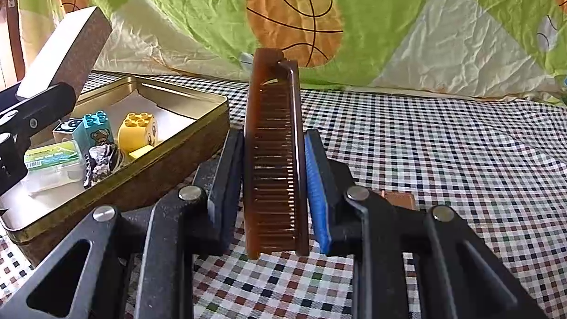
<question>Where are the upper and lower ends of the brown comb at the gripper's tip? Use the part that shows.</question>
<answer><272, 48> and <279, 258></answer>
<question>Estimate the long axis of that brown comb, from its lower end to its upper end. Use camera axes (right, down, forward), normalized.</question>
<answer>(-0.05, -0.95, 0.32)</answer>
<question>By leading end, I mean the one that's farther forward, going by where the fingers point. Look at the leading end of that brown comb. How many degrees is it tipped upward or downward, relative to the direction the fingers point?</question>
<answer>37° up</answer>
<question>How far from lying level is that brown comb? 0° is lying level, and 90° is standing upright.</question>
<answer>35°</answer>
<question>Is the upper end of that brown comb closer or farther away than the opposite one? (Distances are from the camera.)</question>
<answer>farther away</answer>
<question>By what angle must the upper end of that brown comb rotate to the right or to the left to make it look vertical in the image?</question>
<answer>turn it 2° right</answer>
